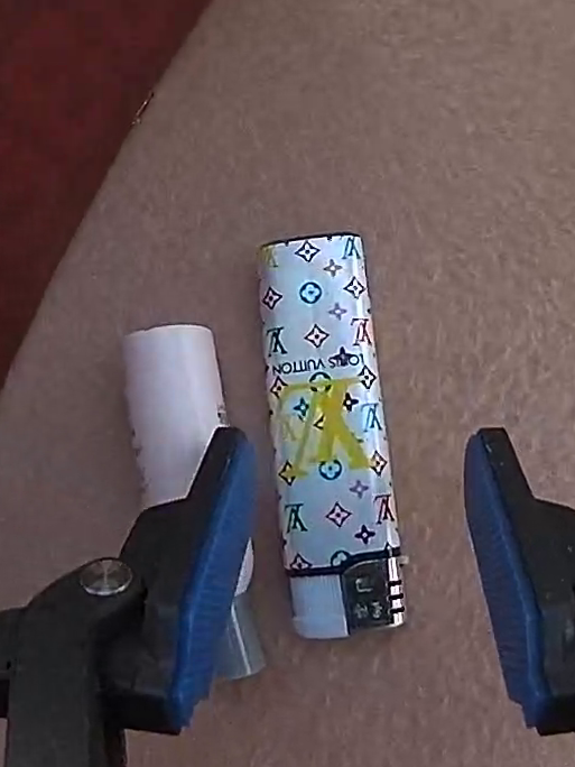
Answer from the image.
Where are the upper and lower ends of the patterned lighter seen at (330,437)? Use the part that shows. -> (308,236) and (353,636)
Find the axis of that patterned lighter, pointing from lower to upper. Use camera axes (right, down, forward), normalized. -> [-0.09, -0.99, 0.13]
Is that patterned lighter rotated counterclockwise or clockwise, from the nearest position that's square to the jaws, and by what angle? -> 8 deg CCW
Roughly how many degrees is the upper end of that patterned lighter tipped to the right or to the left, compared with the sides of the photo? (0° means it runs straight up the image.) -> 6 deg left
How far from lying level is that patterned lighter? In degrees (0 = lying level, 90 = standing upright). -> 1 deg
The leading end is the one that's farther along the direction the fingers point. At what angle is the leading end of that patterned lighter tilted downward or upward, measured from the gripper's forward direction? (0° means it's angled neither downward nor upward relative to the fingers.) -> 58 deg up
